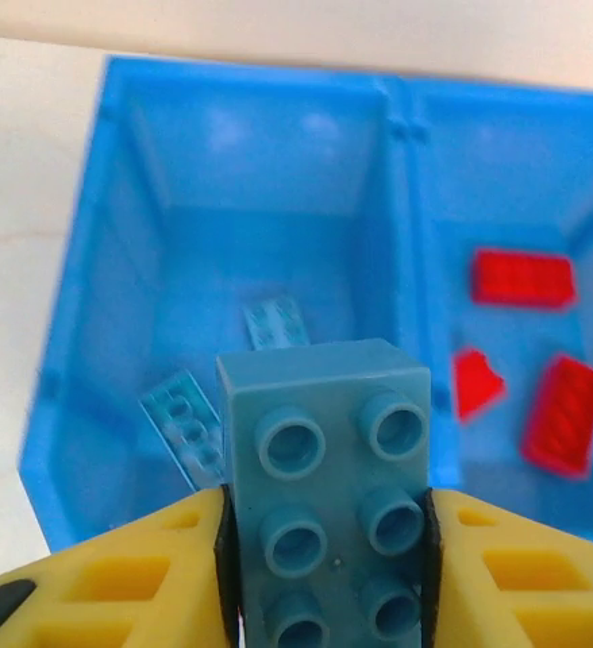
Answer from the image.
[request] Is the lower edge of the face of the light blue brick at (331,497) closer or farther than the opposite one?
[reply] farther
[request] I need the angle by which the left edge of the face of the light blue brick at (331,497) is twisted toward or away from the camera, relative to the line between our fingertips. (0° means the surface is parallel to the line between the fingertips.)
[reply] 10 deg toward
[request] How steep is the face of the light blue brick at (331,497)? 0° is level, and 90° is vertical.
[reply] 29 deg
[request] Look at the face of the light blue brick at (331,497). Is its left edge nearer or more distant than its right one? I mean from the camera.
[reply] nearer
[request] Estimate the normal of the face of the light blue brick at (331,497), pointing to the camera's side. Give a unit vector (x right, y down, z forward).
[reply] x=0.11, y=0.12, z=-0.99
